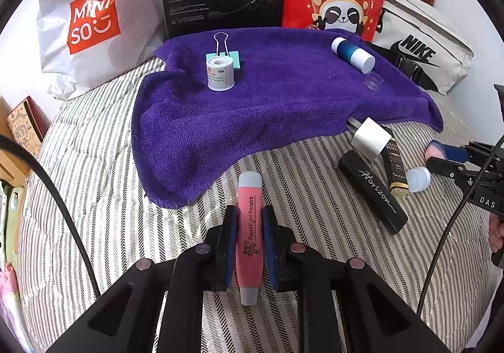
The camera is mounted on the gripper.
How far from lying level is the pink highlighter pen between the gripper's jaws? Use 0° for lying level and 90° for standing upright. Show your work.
Ends: upper (252, 171); lower (248, 305)
Axis, lower to upper (right, down, forward): [0.02, -0.90, 0.43]
Up: [0.02, -0.49, -0.87]
Result: 4°.
